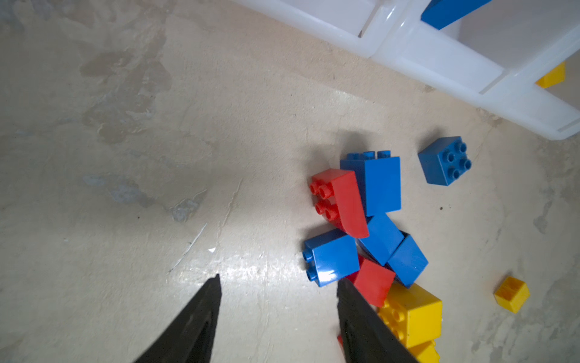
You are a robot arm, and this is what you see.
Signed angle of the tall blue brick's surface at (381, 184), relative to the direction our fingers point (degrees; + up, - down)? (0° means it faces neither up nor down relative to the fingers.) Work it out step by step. Normal (right, down, forward): [0.31, 0.11, -0.95]
Fingers: [-0.05, -0.47, 0.88]
Result: 21
